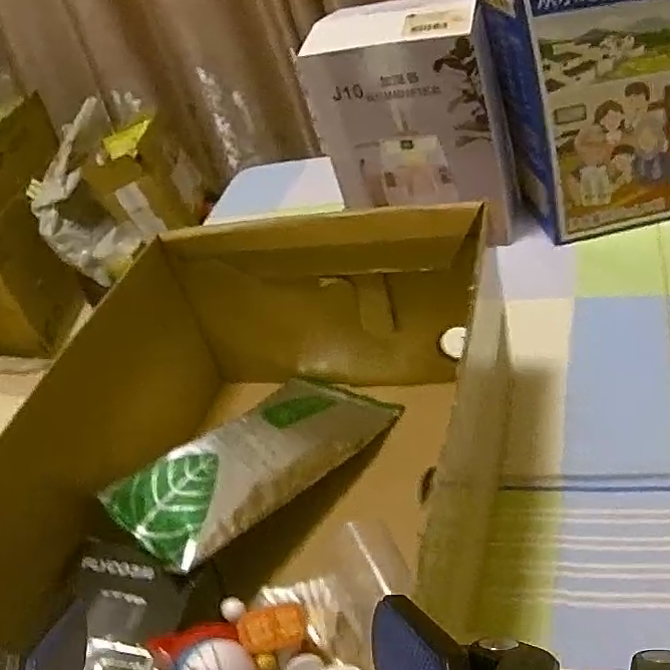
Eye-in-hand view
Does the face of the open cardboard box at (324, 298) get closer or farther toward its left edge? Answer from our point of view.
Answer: Farther.
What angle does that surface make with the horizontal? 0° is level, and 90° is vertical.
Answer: 89°.
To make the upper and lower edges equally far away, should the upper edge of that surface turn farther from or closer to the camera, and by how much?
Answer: Turn it 38° farther from the camera.
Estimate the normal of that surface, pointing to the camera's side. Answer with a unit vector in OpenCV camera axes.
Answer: x=-0.27, y=0.62, z=-0.74
